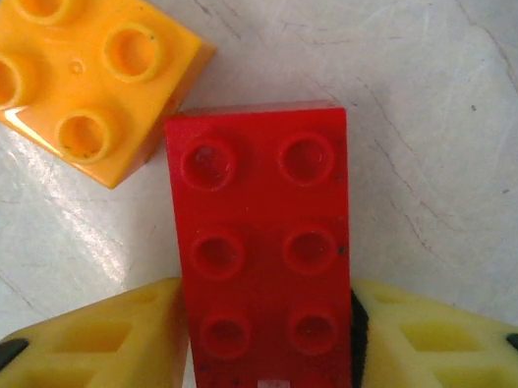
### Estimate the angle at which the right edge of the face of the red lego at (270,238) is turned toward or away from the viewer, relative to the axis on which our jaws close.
1° away

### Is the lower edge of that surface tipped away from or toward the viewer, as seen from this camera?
away

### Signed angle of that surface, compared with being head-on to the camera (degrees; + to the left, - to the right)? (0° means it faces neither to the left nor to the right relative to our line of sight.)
-2

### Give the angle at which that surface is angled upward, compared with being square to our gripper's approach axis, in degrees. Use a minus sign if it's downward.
14

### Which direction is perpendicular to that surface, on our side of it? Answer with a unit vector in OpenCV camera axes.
x=0.00, y=0.30, z=-0.95

